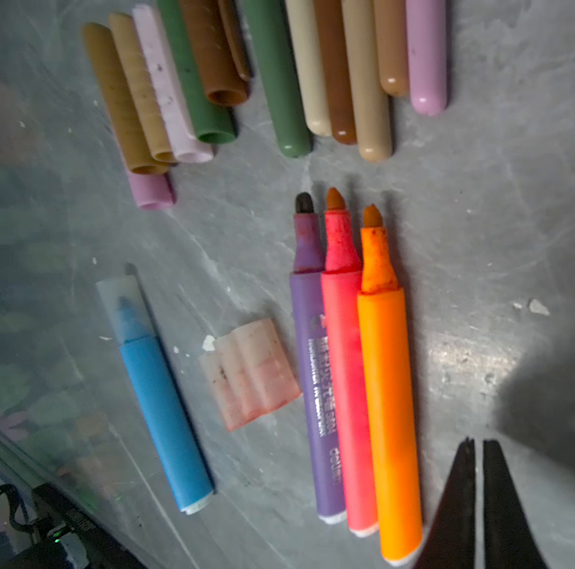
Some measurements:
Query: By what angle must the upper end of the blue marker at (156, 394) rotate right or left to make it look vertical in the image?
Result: turn it 20° right
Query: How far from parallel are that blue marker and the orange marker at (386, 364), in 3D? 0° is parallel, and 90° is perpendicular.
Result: 19°
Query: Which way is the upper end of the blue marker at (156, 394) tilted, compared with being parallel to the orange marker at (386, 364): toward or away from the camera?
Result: away
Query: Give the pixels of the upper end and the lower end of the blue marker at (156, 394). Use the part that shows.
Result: (113, 278) and (199, 509)
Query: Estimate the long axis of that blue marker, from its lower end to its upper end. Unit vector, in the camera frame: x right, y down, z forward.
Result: (-0.31, -0.94, 0.12)
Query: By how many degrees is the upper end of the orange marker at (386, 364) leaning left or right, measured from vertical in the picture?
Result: 5° left
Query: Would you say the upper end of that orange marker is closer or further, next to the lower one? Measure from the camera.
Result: closer
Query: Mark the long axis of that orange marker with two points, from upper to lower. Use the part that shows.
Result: (373, 205) and (403, 564)
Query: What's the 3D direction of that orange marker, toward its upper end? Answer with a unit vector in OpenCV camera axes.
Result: (-0.12, -0.98, -0.14)
